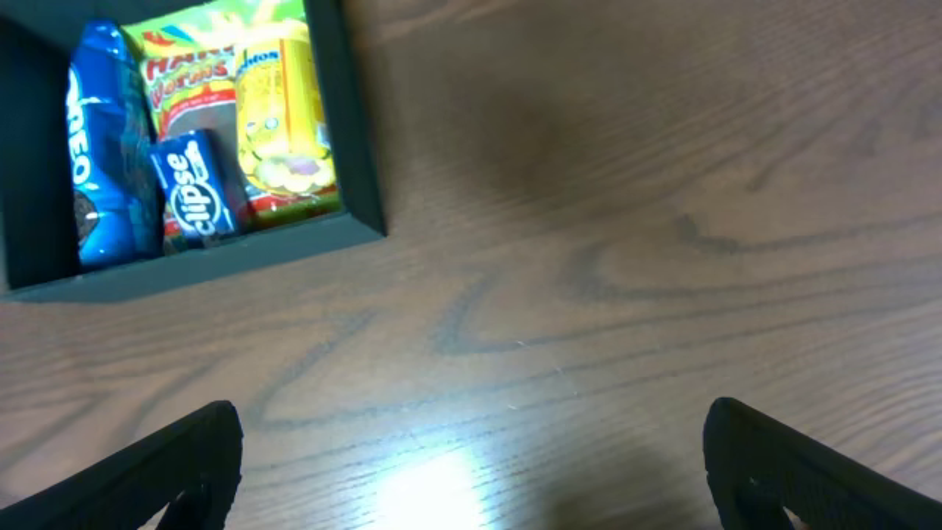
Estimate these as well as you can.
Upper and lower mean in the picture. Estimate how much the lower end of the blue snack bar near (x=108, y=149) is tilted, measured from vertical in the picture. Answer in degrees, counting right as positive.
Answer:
6
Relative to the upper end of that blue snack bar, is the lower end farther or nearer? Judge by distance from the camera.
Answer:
Nearer
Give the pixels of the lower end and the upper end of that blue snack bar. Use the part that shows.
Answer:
(x=120, y=267) and (x=93, y=18)
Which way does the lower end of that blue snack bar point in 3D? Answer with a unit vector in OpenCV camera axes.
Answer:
x=0.22, y=0.97, z=-0.15
